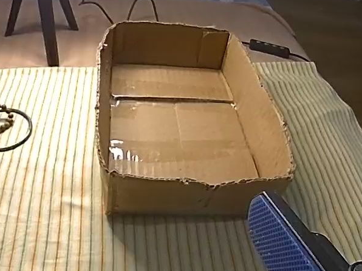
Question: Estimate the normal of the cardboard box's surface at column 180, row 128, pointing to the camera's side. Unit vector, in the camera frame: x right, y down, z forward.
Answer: [0.16, -0.72, -0.67]

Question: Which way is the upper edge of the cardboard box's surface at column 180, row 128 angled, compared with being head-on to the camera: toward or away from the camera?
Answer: Away.

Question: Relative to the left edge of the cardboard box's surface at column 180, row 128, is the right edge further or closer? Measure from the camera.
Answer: Further.

